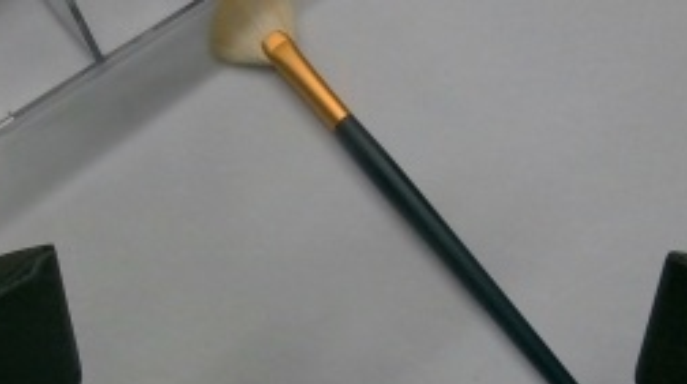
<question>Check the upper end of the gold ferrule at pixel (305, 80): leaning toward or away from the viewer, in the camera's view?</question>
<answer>Away from the viewer</answer>
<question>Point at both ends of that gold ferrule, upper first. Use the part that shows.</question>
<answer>(268, 36) and (340, 122)</answer>
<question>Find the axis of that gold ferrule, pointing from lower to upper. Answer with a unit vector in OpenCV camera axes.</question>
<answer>(-0.61, -0.73, 0.31)</answer>
